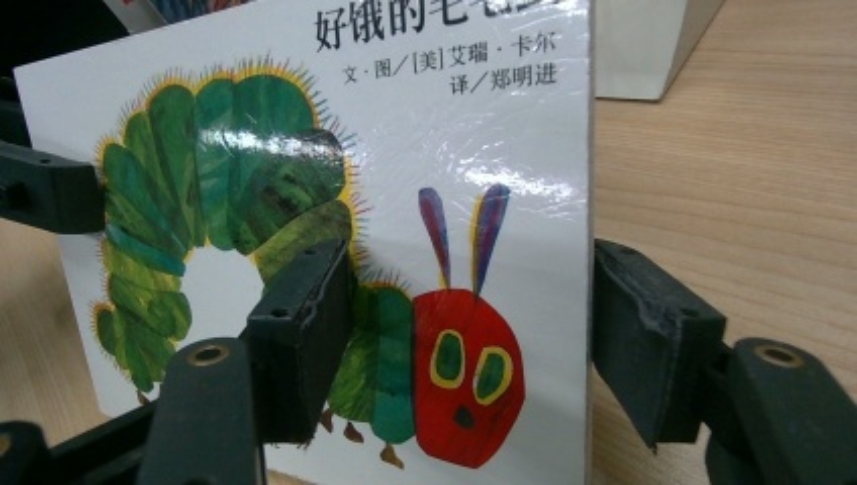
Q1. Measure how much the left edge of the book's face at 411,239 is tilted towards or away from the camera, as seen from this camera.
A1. 31° away from the camera.

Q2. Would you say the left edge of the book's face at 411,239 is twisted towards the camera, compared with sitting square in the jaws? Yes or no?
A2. No.

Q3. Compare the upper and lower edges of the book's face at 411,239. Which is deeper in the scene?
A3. The lower edge.

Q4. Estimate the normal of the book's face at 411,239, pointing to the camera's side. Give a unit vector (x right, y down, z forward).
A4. (-0.47, 0.16, -0.87)

